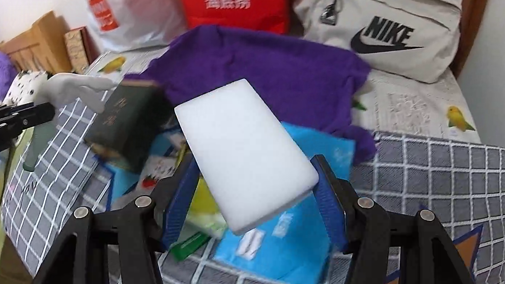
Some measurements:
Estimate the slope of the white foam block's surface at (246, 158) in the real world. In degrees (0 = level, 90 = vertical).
11°
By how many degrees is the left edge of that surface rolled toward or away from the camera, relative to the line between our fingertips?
5° away
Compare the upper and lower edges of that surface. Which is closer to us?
lower
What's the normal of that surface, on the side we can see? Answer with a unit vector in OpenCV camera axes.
(-0.09, -0.38, -0.92)
